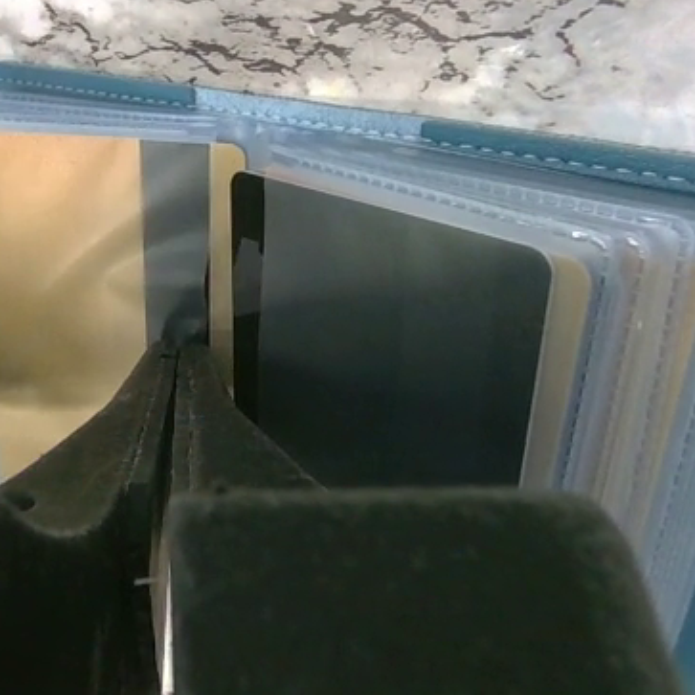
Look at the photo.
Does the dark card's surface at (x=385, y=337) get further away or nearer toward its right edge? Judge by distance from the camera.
Nearer.
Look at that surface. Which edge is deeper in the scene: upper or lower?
The lower edge.
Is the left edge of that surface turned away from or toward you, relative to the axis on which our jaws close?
Away from me.
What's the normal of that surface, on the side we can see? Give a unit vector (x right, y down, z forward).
[-0.59, 0.33, -0.74]
